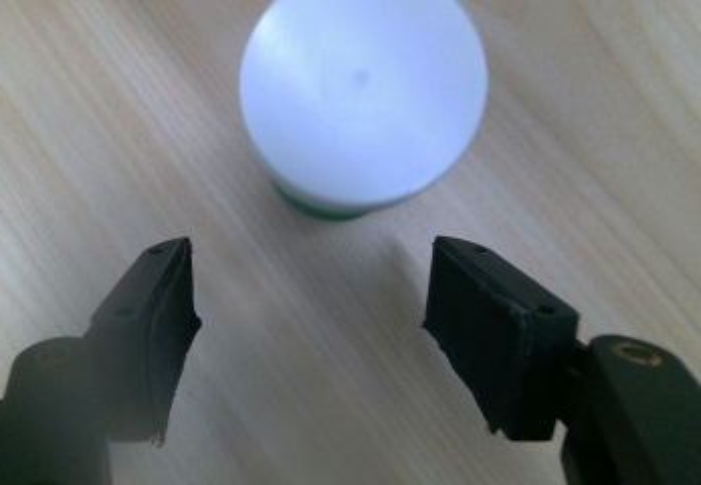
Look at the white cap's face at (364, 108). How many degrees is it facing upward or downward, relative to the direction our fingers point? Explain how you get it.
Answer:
Normal (right, down, forward): [0.11, 0.02, -0.99]
Fingers: [-0.17, -0.31, 0.94]
Result: 17 degrees upward.
